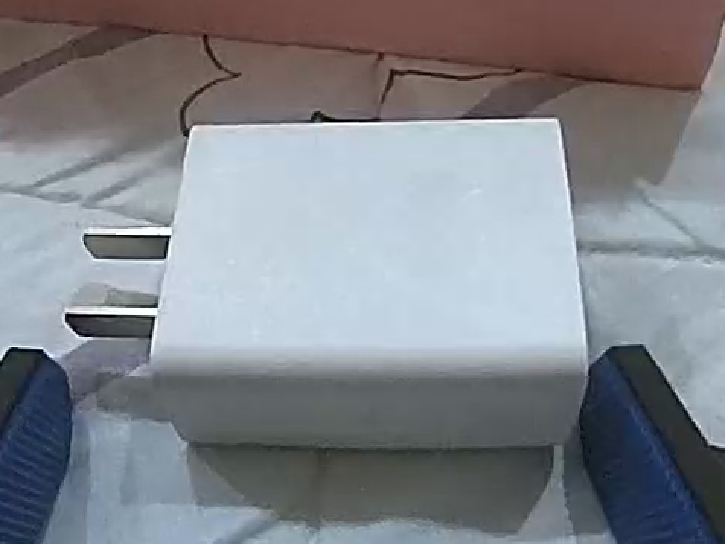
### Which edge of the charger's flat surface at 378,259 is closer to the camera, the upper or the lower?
Lower.

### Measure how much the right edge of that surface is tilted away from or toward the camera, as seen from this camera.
Toward by 2 degrees.

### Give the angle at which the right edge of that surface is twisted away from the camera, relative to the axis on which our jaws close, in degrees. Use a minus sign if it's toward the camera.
-5

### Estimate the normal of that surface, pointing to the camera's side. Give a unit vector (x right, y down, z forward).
(-0.05, -0.55, -0.83)

